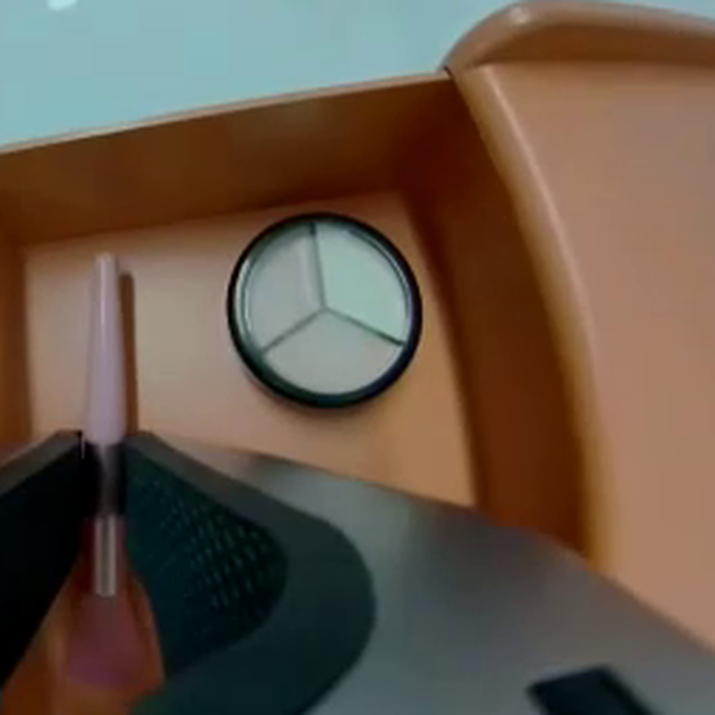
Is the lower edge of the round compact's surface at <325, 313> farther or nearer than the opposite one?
nearer
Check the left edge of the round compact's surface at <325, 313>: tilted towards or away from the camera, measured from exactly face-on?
towards the camera
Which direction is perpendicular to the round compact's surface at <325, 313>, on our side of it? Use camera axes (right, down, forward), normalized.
(0.31, -0.09, -0.94)
